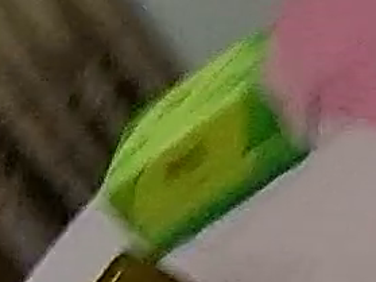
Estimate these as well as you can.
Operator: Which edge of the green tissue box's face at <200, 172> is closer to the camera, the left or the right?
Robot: right
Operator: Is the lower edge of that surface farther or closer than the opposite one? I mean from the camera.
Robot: farther
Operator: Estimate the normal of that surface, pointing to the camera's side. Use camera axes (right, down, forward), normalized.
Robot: [-0.16, 0.45, -0.88]
